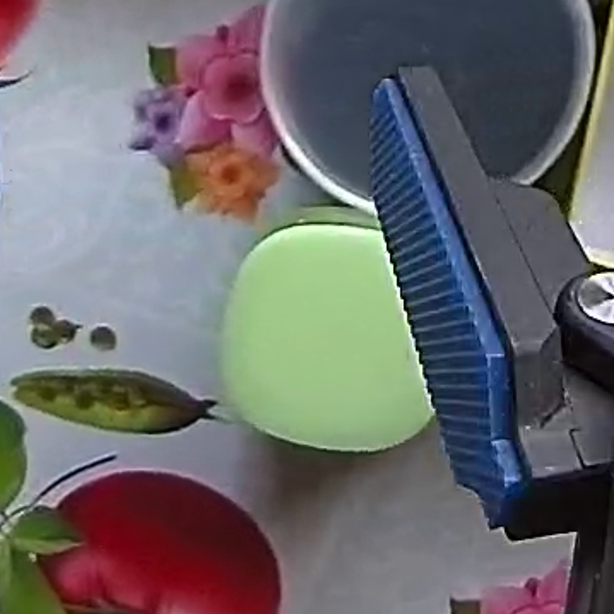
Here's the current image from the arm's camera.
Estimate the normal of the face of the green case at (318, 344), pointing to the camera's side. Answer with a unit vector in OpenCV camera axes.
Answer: x=-0.16, y=0.10, z=-0.98
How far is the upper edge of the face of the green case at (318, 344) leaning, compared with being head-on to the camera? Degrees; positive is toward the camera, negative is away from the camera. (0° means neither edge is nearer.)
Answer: 8
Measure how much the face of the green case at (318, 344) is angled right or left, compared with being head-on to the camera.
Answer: left by 8°
